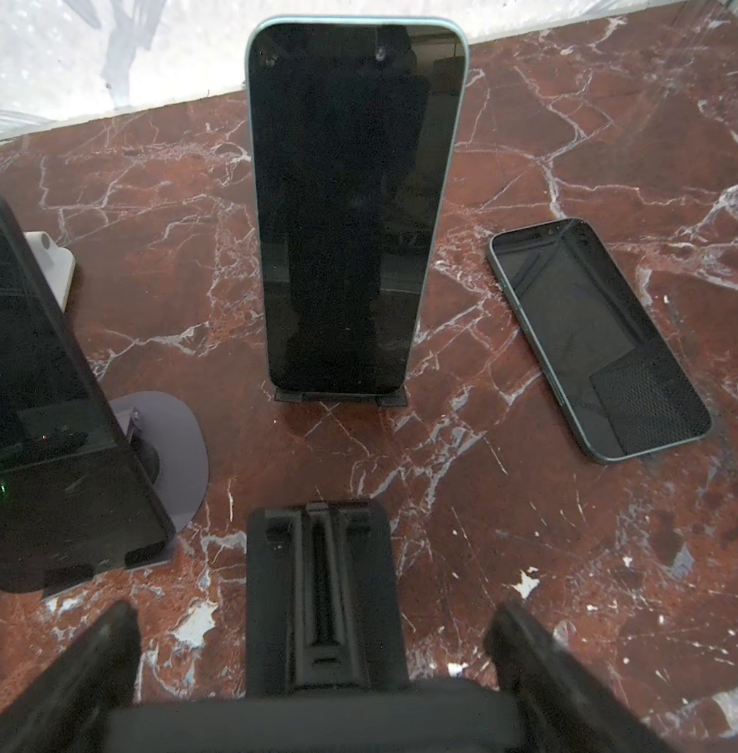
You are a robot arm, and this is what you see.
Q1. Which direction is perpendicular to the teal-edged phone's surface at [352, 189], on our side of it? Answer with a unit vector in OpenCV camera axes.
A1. x=0.06, y=0.67, z=-0.74

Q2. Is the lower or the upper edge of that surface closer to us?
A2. The upper edge

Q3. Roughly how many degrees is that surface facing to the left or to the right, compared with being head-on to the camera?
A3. 2 deg to the right

